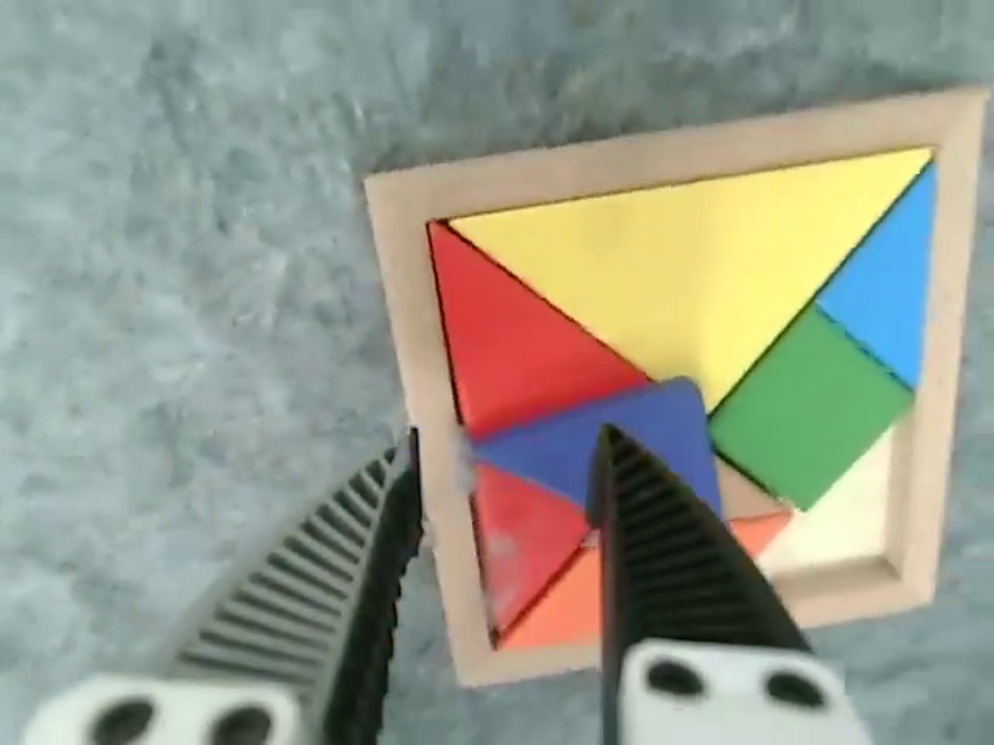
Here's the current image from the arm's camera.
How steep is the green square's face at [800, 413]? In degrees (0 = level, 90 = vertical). 1 degree
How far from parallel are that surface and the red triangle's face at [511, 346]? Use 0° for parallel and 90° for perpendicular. 2 degrees
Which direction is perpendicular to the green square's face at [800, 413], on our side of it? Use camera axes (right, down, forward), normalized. x=0.02, y=0.32, z=-0.95
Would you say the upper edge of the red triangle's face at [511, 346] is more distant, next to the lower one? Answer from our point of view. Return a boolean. false
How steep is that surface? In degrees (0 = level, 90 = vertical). 2 degrees
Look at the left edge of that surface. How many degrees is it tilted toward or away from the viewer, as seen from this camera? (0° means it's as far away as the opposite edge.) 4 degrees toward the viewer
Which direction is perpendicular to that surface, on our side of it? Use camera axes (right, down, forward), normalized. x=0.05, y=0.31, z=-0.95
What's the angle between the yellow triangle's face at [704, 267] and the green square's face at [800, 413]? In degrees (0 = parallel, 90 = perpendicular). 2 degrees
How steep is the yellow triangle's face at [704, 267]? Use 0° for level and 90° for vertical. 2 degrees
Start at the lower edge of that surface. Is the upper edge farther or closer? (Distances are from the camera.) closer
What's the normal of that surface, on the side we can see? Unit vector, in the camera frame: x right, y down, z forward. x=0.04, y=0.35, z=-0.94
